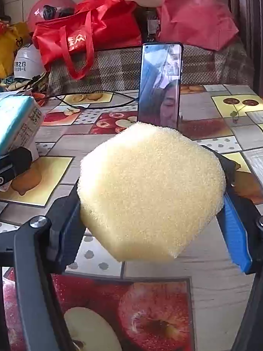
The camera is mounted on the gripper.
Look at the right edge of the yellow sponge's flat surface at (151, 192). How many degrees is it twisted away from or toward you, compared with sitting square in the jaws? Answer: 5° away
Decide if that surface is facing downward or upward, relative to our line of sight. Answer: up
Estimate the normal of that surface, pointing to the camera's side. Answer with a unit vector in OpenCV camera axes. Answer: [0.01, -0.39, -0.92]
